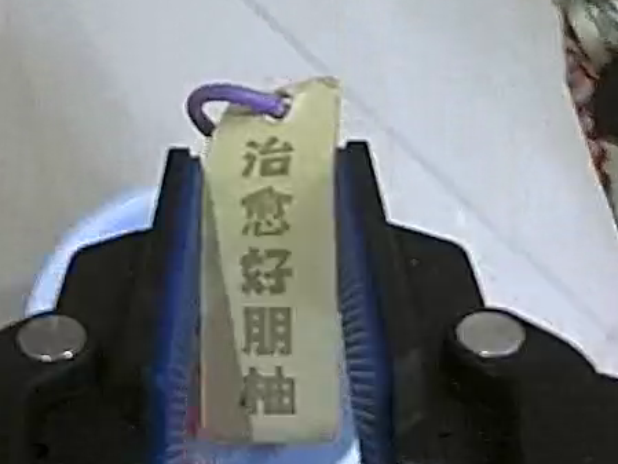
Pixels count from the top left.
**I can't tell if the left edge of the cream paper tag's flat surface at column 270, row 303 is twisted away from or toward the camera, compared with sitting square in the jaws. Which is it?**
Away.

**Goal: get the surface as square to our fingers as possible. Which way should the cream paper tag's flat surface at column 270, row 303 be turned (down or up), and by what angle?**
Turn it 38 degrees down.

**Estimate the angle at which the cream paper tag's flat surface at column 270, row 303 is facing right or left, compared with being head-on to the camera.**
6 degrees left.

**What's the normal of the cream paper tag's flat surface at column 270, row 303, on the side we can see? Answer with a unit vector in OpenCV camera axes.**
(-0.07, -0.08, -0.99)

